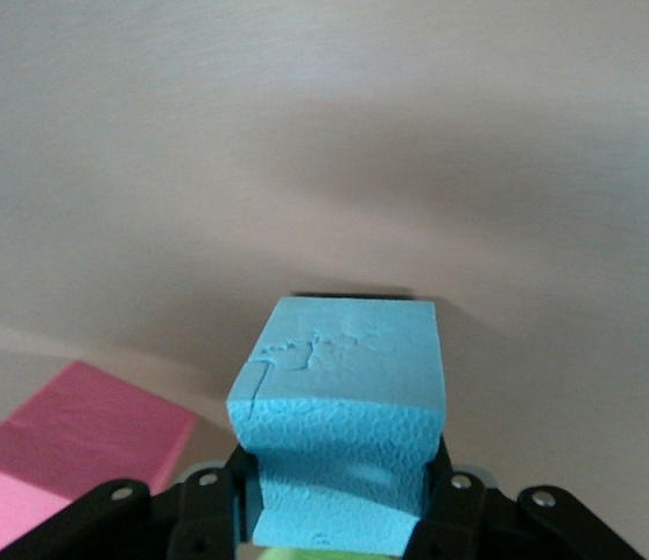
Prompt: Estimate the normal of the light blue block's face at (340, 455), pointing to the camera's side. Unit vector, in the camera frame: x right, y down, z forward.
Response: (-0.14, 0.40, -0.91)

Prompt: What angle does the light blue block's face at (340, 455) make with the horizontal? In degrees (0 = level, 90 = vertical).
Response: 2 degrees

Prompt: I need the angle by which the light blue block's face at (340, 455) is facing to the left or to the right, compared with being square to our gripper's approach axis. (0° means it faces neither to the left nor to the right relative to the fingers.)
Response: to the left by 3 degrees

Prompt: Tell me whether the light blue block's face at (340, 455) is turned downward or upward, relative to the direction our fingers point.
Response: downward

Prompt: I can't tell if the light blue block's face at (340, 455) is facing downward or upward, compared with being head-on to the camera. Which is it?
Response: downward

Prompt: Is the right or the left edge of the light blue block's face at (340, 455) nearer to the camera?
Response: the right edge

